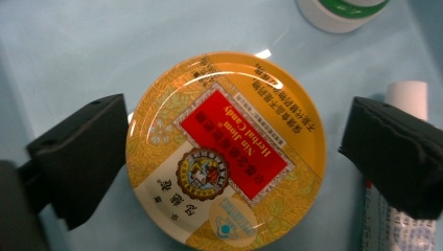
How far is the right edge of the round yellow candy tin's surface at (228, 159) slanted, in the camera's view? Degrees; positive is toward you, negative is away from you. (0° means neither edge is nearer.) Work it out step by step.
Normal (right, down, forward): (0.06, -0.04, -1.00)
Result: -5
